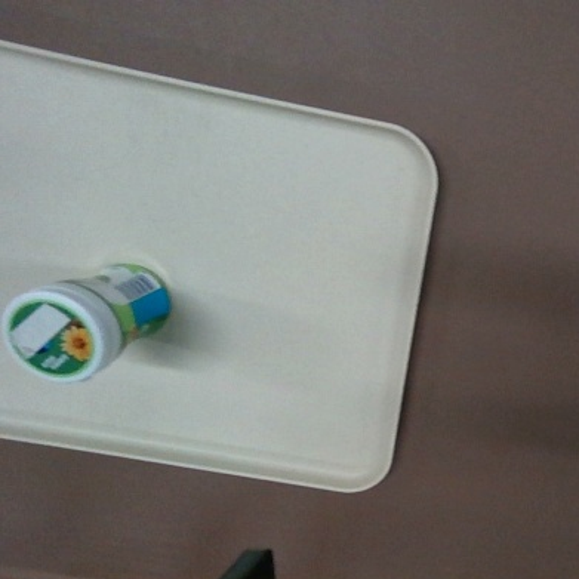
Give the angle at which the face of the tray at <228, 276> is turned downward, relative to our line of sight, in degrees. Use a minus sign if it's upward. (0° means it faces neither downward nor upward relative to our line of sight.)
14
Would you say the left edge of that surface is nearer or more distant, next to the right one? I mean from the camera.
More distant.
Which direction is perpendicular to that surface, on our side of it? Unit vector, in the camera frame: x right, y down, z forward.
x=-0.28, y=0.24, z=-0.93
